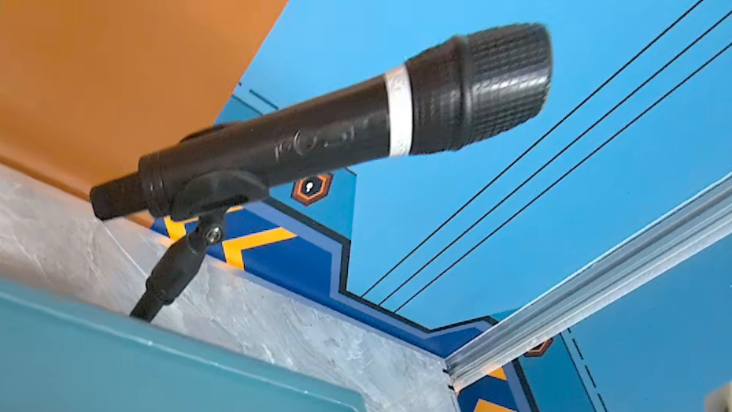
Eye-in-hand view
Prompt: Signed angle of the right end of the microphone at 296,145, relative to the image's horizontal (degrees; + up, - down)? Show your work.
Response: Ends: right 551,65; left 92,208
Result: 17

